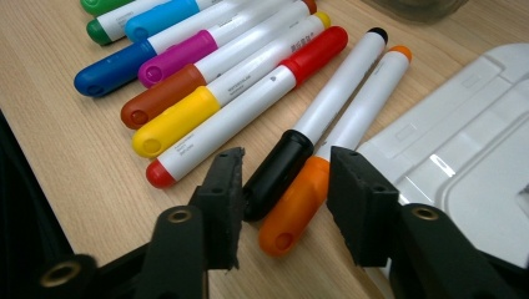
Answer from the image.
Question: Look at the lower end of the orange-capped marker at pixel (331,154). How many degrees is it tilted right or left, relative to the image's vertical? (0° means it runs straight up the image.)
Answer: 35° left.

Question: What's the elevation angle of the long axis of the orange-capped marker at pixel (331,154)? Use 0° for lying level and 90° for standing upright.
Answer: 2°.

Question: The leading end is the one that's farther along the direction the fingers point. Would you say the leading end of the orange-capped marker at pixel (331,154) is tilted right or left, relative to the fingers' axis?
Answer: Right.

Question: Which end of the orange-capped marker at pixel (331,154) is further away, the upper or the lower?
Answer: Upper.

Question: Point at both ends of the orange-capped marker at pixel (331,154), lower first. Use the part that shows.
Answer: (264,251) and (405,47)

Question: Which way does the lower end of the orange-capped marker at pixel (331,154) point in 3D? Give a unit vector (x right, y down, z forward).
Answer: (-0.59, 0.72, -0.35)

